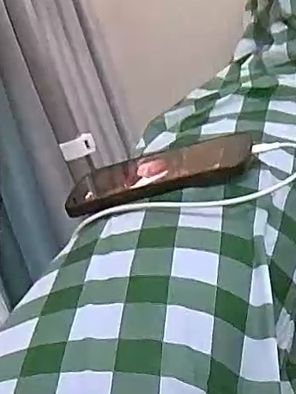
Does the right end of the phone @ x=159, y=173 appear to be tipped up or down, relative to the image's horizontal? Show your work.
Ends: right x=257, y=149; left x=63, y=201
Result: Up
